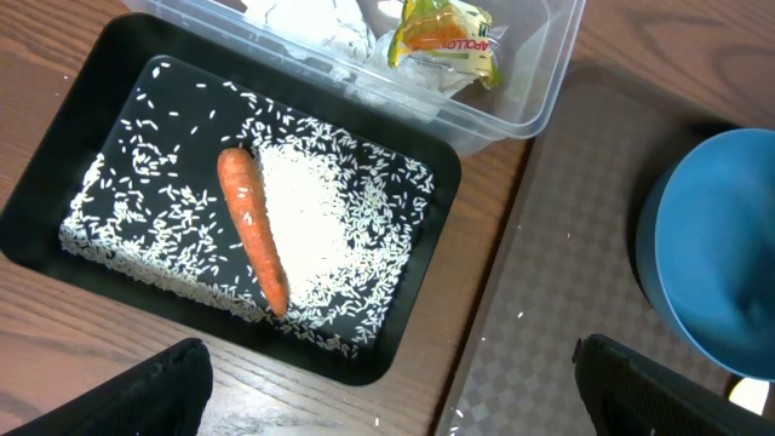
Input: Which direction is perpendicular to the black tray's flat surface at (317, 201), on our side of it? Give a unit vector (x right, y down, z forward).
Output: x=0.12, y=-0.10, z=-0.99
